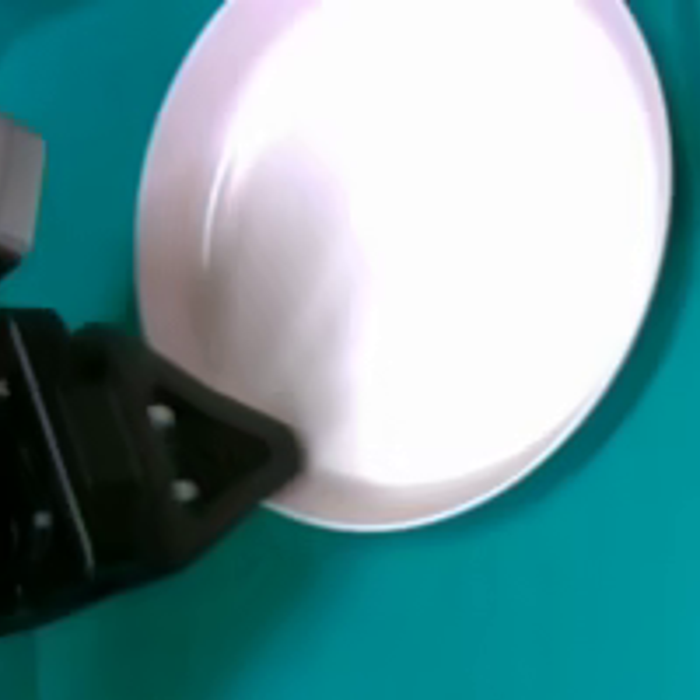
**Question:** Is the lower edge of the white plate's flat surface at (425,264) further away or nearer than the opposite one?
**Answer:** Nearer.

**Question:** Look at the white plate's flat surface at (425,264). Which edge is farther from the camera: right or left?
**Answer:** Left.

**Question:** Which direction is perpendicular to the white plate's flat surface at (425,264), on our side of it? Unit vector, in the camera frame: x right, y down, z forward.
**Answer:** (-0.57, -0.18, -0.80)

